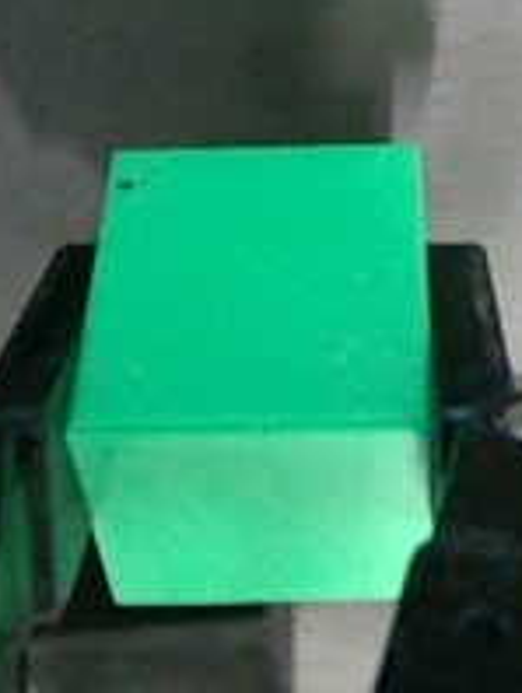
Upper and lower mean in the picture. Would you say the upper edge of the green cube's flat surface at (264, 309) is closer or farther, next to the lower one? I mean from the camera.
farther
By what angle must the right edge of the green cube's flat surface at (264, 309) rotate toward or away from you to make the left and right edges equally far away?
turn it away from me by 4°
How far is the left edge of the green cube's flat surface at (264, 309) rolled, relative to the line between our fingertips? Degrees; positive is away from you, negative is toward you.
-1
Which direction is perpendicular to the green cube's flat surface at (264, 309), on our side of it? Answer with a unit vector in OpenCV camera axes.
x=-0.06, y=-0.51, z=-0.86
